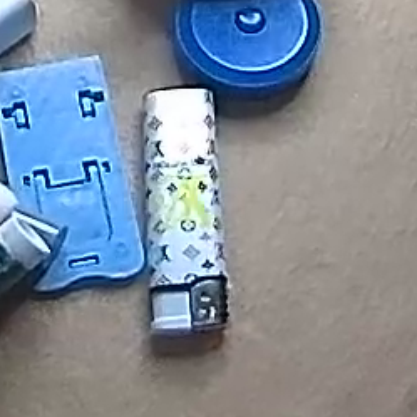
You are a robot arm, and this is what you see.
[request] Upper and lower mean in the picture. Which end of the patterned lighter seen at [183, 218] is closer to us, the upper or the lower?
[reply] The lower end
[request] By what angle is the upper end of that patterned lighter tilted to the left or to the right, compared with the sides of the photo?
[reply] To the left by 3 deg
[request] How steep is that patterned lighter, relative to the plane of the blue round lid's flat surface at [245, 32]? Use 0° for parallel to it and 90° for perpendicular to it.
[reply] 1 deg
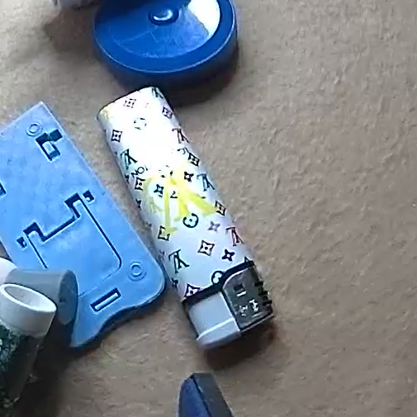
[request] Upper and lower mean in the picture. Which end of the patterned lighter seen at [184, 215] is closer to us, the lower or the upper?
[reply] The lower end
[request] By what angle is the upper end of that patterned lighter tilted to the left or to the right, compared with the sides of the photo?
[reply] To the left by 27 deg
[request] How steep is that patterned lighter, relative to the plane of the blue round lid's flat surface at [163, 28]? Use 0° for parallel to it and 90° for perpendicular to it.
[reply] 0 deg
